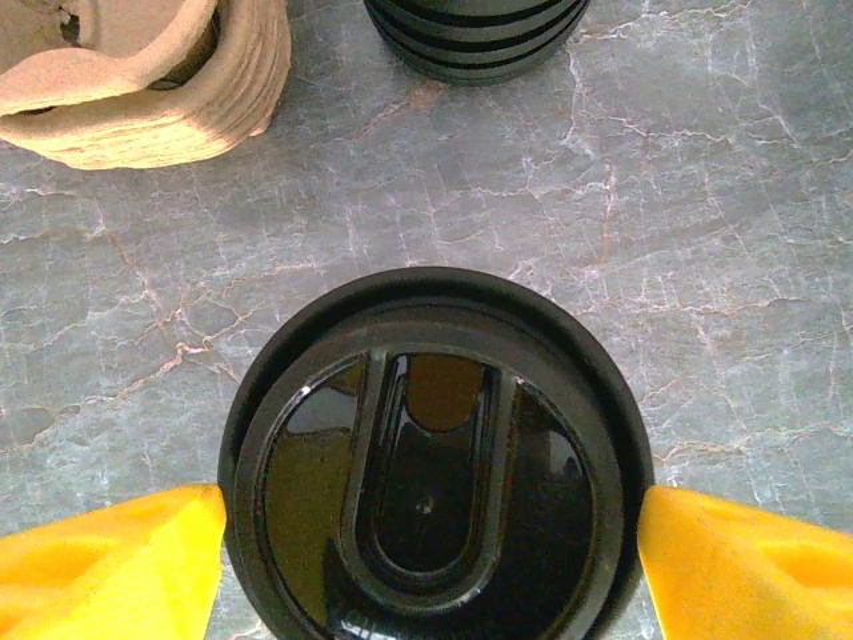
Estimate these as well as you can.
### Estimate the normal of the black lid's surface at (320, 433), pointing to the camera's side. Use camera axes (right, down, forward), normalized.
[-0.12, 0.07, -0.99]

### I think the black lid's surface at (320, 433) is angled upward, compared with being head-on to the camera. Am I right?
No

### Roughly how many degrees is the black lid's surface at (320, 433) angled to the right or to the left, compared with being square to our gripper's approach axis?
7 deg left

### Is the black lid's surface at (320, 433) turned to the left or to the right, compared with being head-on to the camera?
Left

